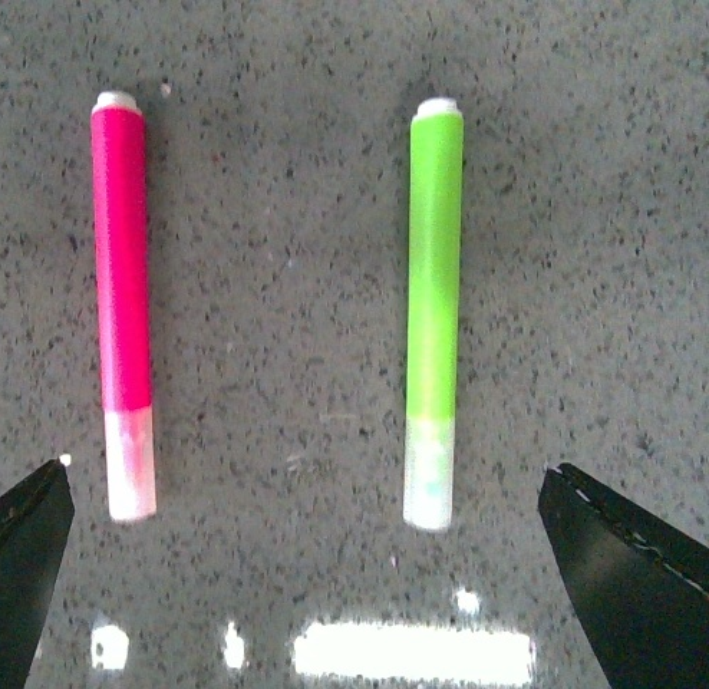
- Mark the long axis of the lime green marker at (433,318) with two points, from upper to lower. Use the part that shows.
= (436,98) and (429,530)
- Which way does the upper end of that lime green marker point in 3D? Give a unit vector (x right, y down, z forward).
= (0.01, -1.00, -0.04)
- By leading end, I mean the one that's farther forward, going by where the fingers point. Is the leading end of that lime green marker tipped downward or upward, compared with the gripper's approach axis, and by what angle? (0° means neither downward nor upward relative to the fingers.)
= 63 degrees upward
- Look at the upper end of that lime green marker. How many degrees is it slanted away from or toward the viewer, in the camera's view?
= 0 degrees
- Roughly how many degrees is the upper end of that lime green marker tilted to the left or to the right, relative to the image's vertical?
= 1 degree to the right
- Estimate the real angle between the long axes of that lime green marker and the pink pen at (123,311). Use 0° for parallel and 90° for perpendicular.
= 1 degree
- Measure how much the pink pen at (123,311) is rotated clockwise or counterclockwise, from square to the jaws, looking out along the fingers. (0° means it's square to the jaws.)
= 3 degrees counterclockwise
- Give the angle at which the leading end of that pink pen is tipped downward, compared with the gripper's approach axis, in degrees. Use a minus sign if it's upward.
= -64
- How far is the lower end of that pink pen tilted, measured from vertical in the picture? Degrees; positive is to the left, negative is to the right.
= -2
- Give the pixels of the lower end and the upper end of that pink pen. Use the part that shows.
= (131,520) and (115,92)
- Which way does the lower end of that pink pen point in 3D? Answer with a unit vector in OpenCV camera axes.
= (0.01, 1.00, 0.06)
